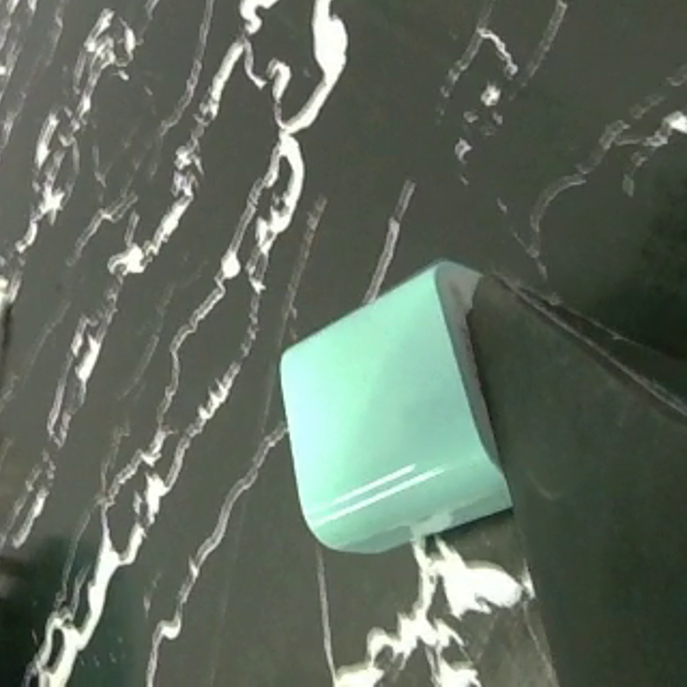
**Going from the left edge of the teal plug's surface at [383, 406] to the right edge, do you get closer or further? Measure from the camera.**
closer

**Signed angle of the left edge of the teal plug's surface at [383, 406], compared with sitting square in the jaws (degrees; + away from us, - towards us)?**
46

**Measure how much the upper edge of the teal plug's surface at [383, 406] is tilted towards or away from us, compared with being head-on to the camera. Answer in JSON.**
{"direction": "away", "degrees": 8}

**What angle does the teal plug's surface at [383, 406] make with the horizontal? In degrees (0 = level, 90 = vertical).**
4 degrees

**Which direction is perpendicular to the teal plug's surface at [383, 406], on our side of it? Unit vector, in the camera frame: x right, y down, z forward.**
(-0.64, -0.17, -0.75)

